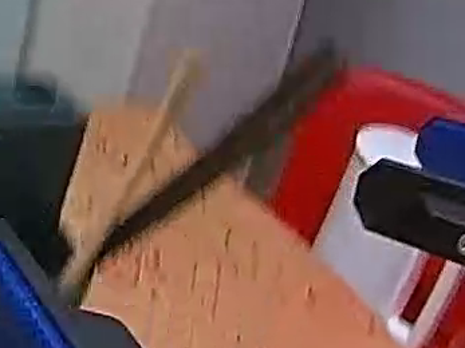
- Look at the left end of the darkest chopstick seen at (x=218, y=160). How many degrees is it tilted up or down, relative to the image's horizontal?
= 39 degrees down.
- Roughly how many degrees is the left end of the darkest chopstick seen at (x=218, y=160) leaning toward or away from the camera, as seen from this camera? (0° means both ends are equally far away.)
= 5 degrees away from the camera.
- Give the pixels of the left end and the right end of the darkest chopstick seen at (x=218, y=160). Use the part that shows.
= (x=88, y=256) and (x=339, y=55)
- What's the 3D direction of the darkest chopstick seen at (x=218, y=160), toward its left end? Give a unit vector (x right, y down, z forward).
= [-0.81, 0.58, 0.09]
